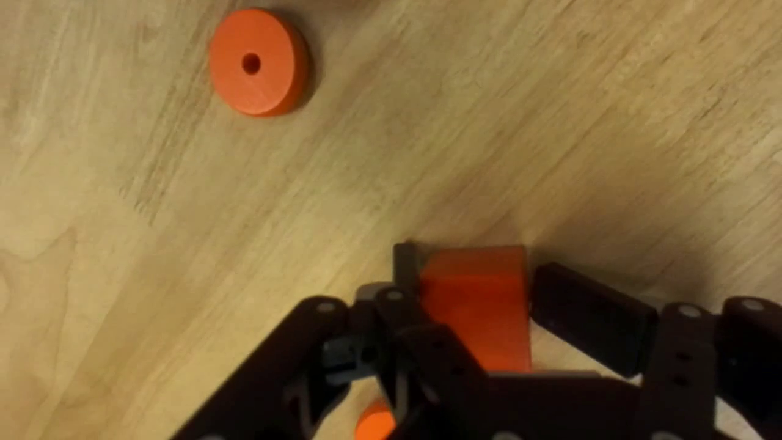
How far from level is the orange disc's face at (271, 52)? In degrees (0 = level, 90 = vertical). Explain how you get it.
Normal (right, down, forward): x=-0.29, y=0.22, z=-0.93
Up: x=-0.30, y=0.23, z=-0.92
Result: 1 degree
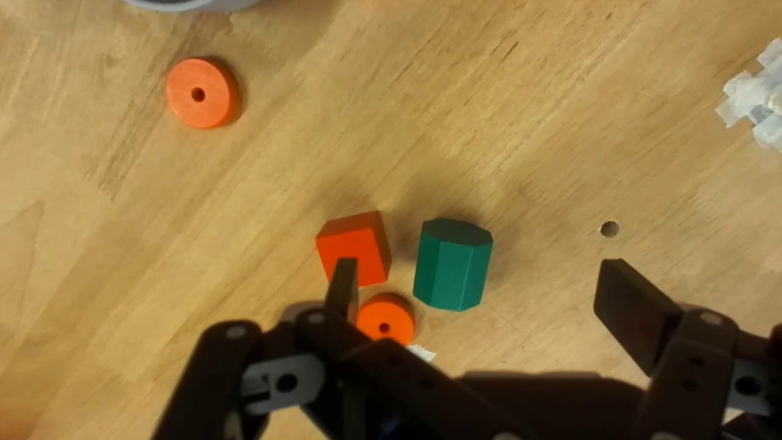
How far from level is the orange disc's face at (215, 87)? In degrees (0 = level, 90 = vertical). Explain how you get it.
Normal (right, down, forward): x=-0.10, y=0.30, z=-0.95
Up: x=-0.10, y=0.32, z=-0.94
Result: 1 degree
